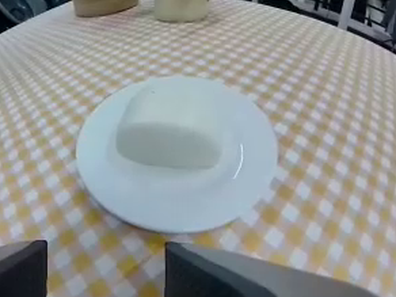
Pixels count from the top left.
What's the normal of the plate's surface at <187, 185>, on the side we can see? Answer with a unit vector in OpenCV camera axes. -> [0.12, -0.57, -0.81]
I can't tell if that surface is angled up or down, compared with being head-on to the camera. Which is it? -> Up.
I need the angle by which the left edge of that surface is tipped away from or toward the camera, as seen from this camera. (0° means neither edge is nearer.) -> Toward the camera by 6°.
